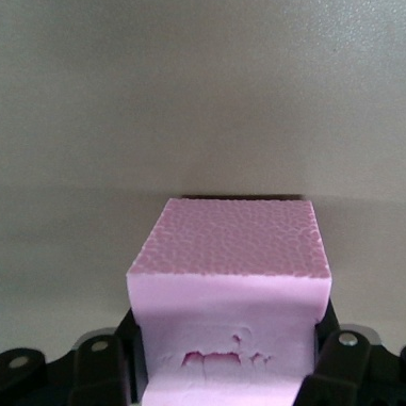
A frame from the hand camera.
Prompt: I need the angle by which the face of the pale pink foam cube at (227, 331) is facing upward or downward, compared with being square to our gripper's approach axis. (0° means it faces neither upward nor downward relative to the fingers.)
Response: 9 degrees down

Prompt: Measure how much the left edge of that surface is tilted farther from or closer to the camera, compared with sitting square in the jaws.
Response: 1 degree farther

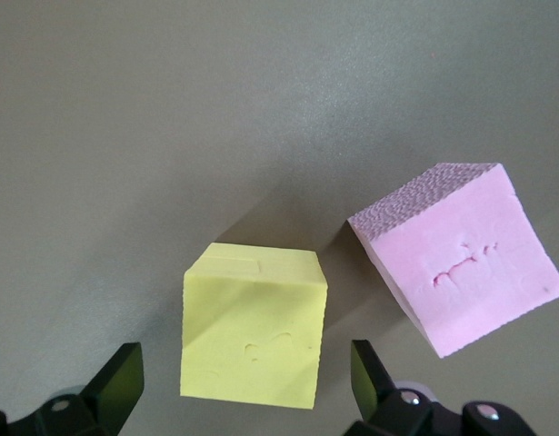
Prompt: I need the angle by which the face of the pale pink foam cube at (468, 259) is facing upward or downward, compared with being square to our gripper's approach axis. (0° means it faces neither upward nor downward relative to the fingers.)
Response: 2 degrees down

